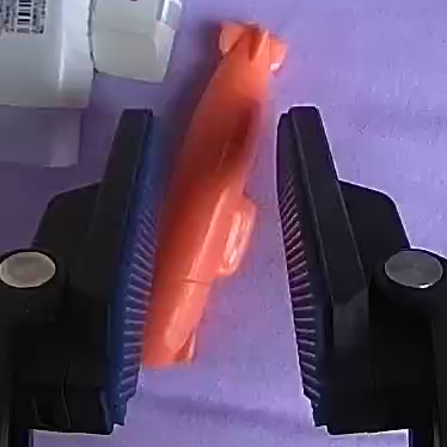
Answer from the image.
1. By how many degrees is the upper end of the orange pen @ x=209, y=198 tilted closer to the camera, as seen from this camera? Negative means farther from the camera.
3
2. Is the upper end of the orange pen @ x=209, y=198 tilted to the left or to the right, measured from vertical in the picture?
right
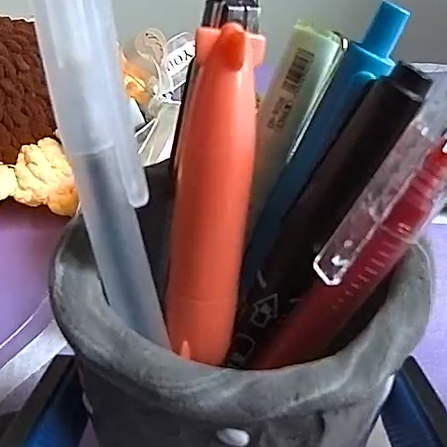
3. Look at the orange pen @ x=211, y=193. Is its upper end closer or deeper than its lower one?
closer
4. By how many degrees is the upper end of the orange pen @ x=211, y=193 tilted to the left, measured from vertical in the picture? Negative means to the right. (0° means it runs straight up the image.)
-6
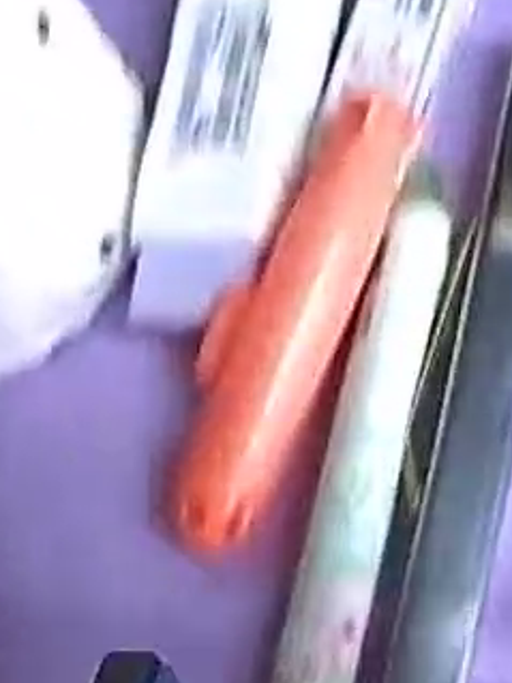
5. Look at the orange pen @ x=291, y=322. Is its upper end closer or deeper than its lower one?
deeper
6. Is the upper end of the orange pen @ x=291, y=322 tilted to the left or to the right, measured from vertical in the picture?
right
